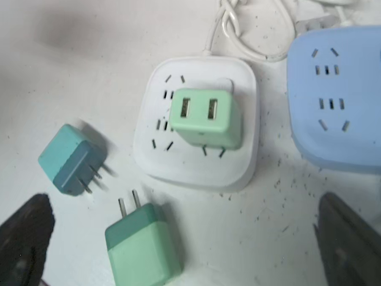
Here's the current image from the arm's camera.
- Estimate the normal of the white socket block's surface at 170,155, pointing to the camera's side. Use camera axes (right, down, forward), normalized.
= (-0.29, -0.26, -0.92)
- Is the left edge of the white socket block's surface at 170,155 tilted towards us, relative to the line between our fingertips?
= no
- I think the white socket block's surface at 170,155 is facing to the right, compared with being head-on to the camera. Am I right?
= no
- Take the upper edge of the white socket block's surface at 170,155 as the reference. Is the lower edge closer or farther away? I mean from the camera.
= closer
